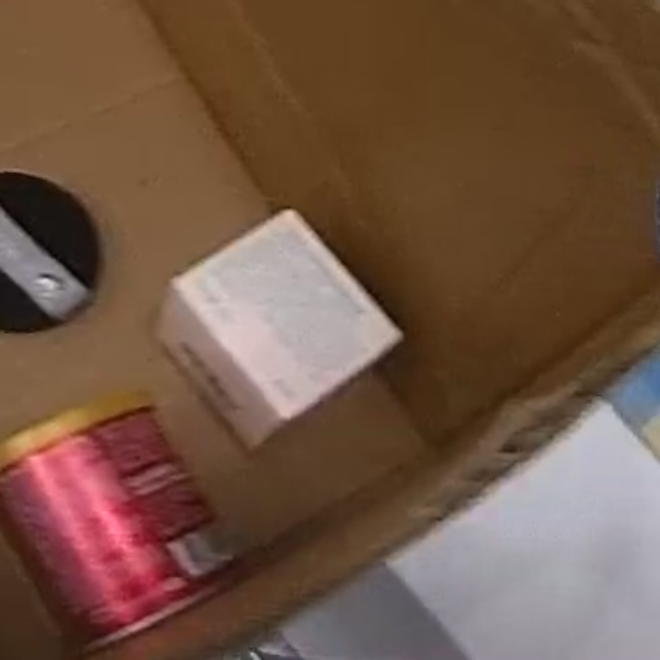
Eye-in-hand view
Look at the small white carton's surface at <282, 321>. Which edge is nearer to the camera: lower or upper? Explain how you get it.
Normal (right, down, forward): x=0.18, y=-0.28, z=-0.94
Result: the lower edge
